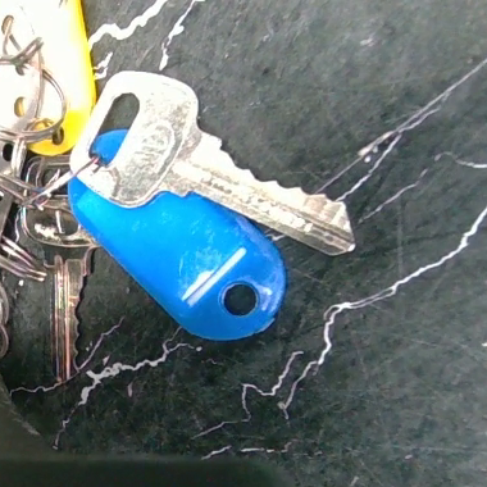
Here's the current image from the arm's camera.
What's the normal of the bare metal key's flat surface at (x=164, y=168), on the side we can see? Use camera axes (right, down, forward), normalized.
x=-0.09, y=-0.08, z=-0.99
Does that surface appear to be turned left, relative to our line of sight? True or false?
True
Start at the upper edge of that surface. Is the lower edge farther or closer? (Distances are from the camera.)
Closer
